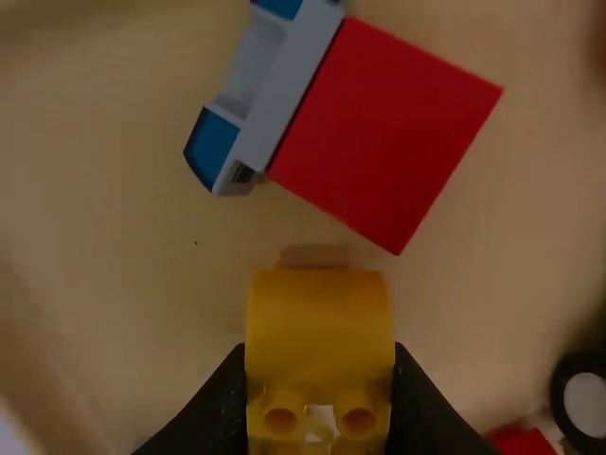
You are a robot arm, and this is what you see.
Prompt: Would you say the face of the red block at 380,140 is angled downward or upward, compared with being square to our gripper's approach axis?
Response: upward

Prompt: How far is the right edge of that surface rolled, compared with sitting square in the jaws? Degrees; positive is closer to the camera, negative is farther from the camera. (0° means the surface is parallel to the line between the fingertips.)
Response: 17

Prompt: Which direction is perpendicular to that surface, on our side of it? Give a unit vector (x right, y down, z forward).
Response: [-0.31, 0.10, -0.95]

